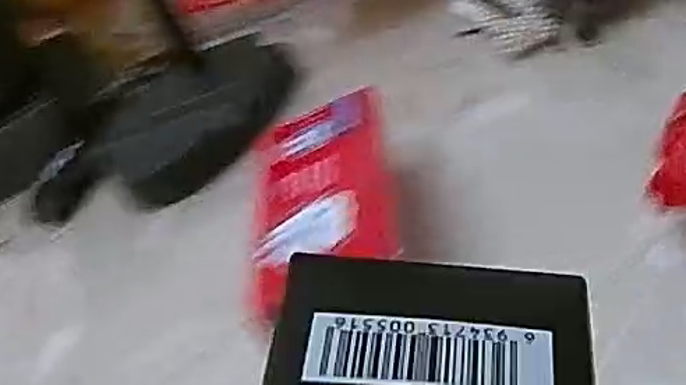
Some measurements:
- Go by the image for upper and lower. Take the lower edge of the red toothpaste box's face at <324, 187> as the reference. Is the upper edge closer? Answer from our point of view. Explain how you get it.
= Normal (right, down, forward): (-0.41, -0.74, -0.54)
Result: Nope
